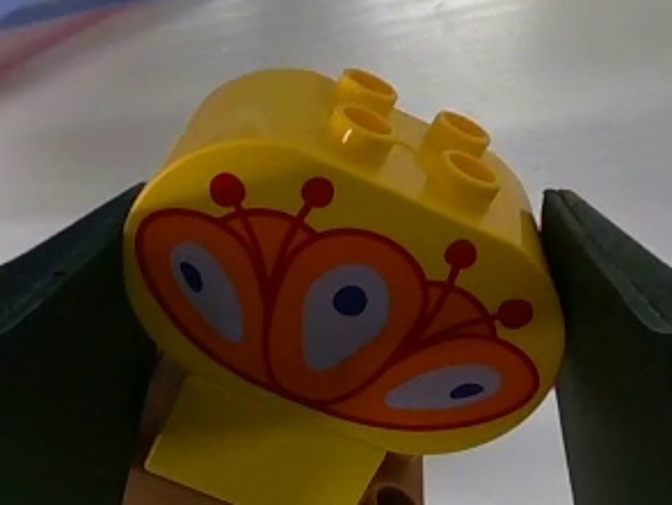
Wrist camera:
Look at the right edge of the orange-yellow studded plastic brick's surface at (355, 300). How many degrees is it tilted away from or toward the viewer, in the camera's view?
Toward the viewer by 6 degrees.
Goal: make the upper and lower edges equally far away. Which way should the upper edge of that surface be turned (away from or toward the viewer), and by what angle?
Turn it away from the viewer by 35 degrees.
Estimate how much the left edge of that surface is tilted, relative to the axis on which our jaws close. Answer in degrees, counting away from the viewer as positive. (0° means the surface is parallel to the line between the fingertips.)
3
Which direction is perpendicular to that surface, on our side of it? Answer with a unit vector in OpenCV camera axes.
(-0.10, 0.53, -0.84)
